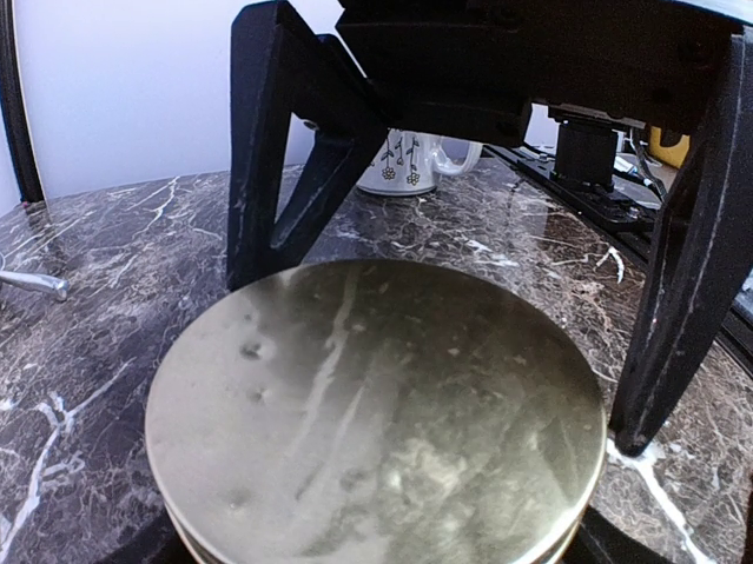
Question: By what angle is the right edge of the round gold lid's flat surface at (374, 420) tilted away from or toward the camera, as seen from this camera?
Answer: 0 degrees

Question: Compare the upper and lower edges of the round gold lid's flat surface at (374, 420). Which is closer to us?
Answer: the lower edge

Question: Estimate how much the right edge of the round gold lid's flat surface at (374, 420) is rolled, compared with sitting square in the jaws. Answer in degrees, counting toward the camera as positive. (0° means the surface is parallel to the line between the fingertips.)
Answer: -1

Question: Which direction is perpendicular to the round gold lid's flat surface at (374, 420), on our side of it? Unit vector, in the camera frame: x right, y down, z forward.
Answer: [0.00, -0.84, -0.54]

